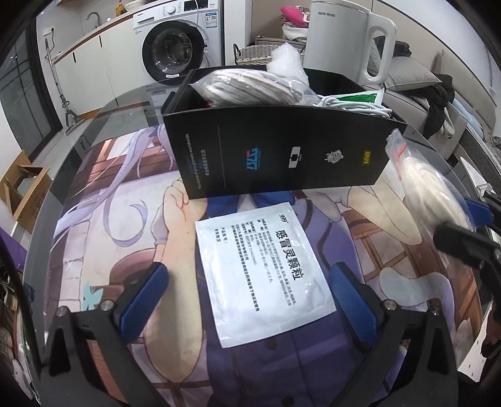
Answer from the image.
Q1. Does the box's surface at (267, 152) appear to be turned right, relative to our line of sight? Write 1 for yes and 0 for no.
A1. 1

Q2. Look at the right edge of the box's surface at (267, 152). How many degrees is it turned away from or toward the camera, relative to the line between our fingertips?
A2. 7 degrees away from the camera

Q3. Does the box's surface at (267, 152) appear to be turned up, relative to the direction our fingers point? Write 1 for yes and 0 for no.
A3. 0

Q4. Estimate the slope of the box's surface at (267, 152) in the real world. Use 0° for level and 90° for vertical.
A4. 90 degrees

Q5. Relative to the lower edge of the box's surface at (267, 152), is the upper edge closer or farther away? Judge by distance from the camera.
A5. Closer

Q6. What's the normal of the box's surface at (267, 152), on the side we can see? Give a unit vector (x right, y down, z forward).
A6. (0.13, 0.79, -0.60)

